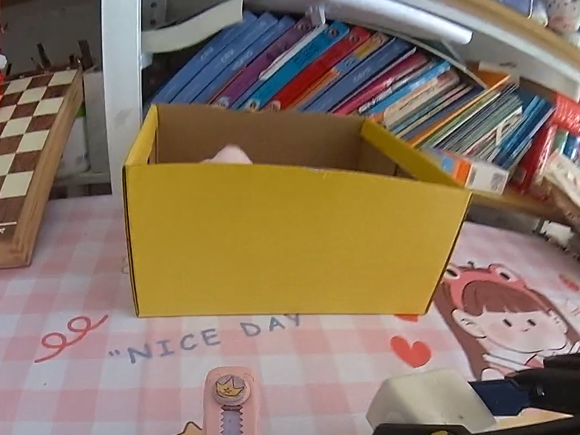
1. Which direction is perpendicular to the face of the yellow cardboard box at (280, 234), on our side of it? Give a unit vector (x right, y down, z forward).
x=0.20, y=0.47, z=-0.86
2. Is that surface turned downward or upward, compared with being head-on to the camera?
down
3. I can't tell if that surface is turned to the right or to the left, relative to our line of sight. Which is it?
right
